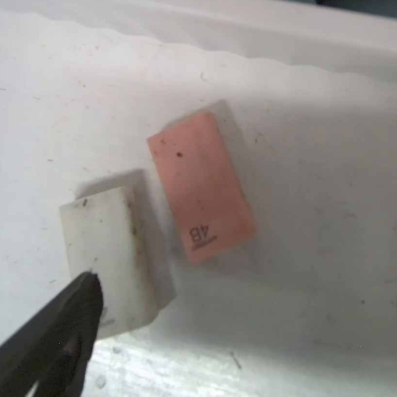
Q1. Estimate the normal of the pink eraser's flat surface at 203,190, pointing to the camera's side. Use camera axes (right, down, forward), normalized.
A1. [-0.22, 0.12, -0.97]

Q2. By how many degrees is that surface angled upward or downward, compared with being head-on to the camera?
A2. Down by 6°

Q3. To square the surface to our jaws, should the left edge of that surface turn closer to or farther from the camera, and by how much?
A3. Turn it closer to the camera by 4°

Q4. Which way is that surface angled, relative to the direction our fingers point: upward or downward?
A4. Up

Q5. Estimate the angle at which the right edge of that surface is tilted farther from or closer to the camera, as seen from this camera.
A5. Closer by 12°

